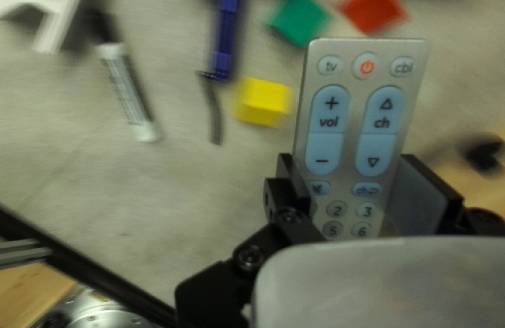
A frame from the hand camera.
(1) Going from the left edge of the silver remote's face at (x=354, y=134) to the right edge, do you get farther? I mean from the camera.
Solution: yes
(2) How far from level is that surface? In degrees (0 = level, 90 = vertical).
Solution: 12 deg
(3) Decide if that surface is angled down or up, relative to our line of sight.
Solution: down
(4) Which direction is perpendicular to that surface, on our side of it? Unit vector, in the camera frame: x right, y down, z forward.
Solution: [0.07, 0.42, -0.91]
